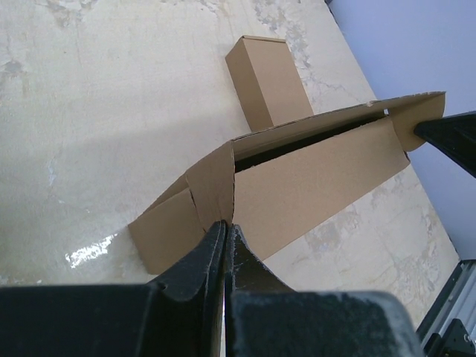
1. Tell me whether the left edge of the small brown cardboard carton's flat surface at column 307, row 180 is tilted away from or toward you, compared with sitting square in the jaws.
toward me
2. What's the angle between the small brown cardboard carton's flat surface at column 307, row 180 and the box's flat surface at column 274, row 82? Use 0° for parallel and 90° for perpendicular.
5 deg
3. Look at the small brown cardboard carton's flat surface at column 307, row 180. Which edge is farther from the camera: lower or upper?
the upper edge
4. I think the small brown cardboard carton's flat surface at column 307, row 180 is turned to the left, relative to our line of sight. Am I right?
nope
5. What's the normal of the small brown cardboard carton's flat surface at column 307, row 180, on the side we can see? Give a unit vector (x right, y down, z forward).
x=0.53, y=-0.22, z=-0.82
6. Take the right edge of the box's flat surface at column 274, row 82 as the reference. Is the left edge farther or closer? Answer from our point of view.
closer
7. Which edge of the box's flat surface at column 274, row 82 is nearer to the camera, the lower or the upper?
the lower edge
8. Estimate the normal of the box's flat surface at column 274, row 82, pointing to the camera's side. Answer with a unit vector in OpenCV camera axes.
x=0.48, y=-0.29, z=-0.83
